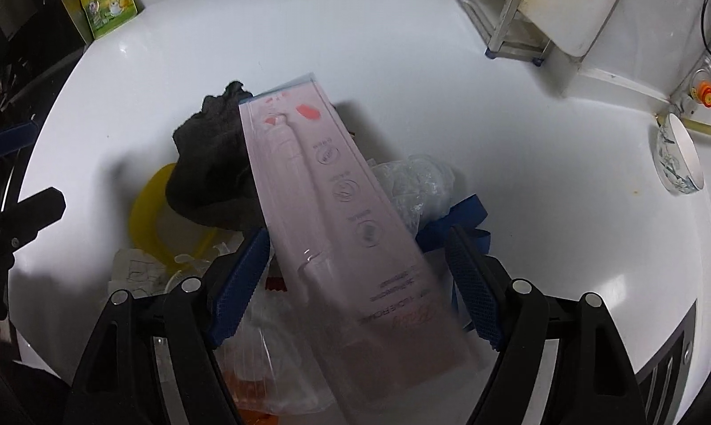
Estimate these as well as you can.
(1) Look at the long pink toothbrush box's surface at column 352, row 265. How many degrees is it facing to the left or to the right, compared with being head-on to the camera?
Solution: To the left by 3 degrees.
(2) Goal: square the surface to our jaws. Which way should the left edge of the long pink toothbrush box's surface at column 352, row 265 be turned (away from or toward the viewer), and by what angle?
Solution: Turn it toward the viewer by 2 degrees.
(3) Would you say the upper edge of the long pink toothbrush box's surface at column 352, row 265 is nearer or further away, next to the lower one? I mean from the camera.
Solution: Further away.
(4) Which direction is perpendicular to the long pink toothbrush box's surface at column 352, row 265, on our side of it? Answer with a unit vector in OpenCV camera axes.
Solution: x=-0.04, y=-0.38, z=-0.92
